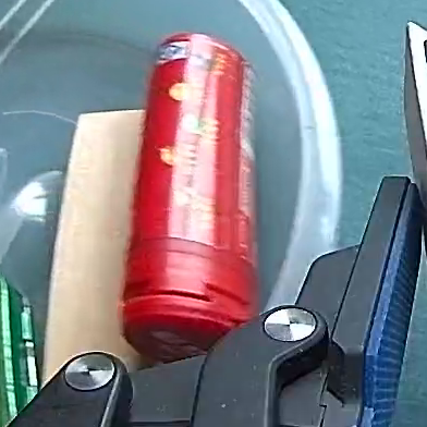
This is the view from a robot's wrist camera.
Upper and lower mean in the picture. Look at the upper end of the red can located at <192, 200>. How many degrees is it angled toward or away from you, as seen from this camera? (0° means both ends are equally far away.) 37 degrees away.
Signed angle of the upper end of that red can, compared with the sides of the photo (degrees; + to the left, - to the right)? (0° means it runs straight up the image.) -4
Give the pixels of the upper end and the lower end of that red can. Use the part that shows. <209, 36> and <186, 364>
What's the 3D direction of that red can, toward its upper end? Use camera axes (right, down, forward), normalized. x=0.05, y=-0.83, z=0.55
